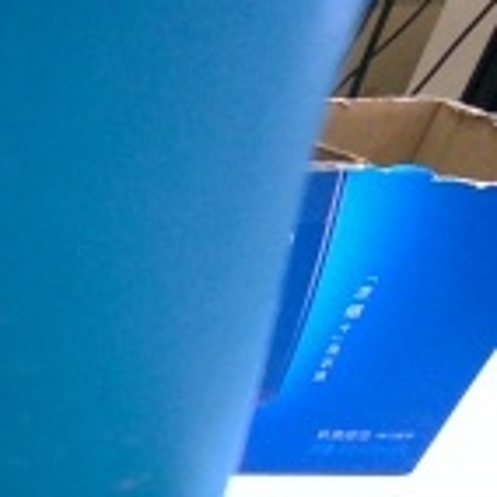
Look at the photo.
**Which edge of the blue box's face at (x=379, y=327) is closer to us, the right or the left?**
The left edge.

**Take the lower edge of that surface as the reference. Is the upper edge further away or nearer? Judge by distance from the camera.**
Nearer.

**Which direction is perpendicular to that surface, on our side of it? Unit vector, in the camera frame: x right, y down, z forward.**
(0.42, 0.46, -0.78)

